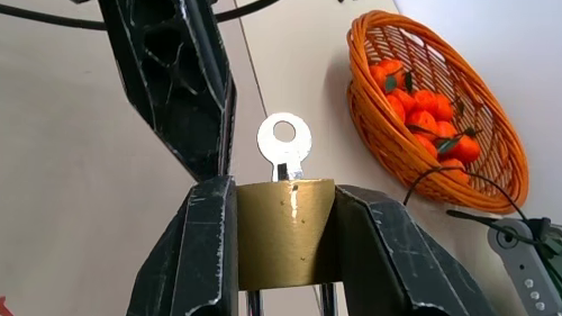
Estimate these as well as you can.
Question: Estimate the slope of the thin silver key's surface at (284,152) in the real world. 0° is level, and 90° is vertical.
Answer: 39°

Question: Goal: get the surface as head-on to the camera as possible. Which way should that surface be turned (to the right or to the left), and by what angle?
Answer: turn it to the left by 19°

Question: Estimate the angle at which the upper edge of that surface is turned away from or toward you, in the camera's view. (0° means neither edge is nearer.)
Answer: toward me by 1°

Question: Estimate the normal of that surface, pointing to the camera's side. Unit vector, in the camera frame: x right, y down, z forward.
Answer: x=0.31, y=0.02, z=-0.95

